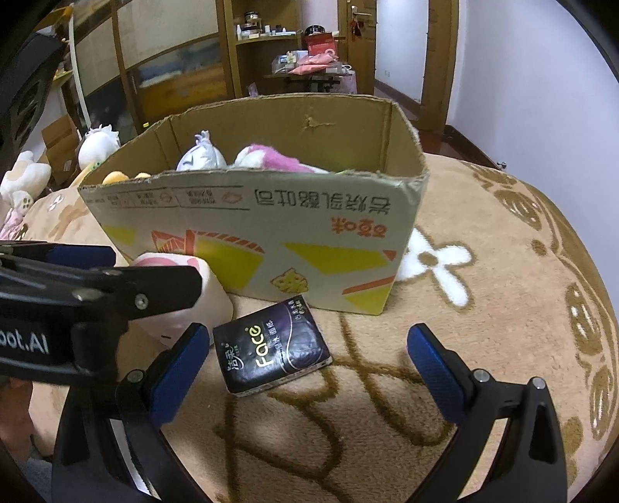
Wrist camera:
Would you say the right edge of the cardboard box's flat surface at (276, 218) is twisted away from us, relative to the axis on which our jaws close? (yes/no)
no
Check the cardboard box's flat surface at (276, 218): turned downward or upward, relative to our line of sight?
downward
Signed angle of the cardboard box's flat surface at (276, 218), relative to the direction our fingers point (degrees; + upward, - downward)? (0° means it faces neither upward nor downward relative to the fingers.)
-37
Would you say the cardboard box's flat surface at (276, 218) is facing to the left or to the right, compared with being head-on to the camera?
to the left
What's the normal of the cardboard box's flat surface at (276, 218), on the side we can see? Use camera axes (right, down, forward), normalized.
[-0.18, 0.76, -0.63]
